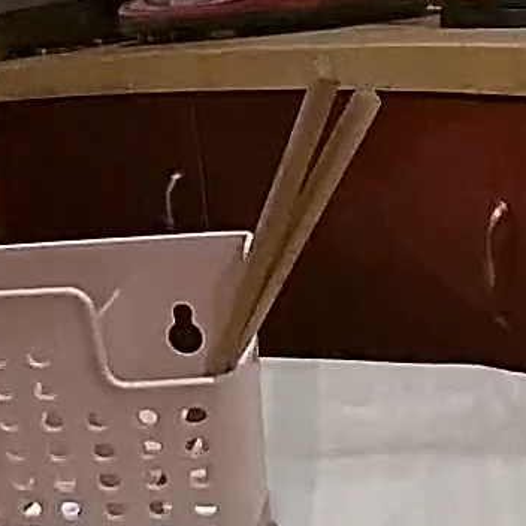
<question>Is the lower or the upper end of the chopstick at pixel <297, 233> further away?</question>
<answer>the lower end</answer>
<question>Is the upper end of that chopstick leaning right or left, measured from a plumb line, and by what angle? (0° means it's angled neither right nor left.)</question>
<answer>right by 27 degrees</answer>
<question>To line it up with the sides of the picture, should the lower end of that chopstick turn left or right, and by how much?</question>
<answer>turn it right by 27 degrees</answer>
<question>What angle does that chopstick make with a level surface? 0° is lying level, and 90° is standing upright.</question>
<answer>54 degrees</answer>
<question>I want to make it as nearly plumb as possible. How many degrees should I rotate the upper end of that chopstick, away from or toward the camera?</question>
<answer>turn it away from the camera by 28 degrees</answer>
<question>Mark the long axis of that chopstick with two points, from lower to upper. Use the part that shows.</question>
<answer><224, 378> and <370, 89></answer>
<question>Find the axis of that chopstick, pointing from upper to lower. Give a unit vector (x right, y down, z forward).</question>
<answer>[-0.33, 0.68, 0.66]</answer>
